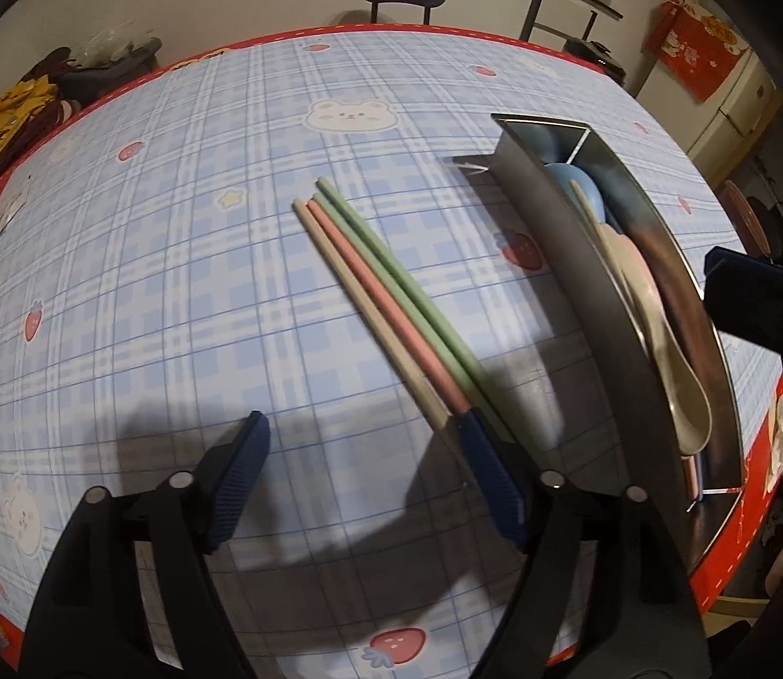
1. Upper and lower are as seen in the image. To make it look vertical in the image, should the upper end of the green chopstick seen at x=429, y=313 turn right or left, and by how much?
turn it 37° right
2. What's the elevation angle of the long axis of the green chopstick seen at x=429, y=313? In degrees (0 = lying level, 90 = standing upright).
1°
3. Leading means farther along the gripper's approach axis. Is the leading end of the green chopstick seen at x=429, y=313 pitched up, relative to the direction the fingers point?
yes
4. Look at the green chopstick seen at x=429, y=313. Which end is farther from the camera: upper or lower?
upper
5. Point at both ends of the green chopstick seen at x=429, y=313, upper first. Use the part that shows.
x=318, y=178 and x=529, y=455
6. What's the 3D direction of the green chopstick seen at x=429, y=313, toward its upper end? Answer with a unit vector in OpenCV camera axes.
(-0.57, -0.80, 0.21)
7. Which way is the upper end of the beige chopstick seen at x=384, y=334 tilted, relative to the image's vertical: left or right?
left
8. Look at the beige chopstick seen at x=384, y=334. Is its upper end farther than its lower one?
yes
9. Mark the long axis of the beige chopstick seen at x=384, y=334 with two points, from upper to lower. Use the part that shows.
x=295, y=200 and x=470, y=469
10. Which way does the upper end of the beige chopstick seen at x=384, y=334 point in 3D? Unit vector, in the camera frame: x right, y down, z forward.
(-0.54, -0.82, 0.20)
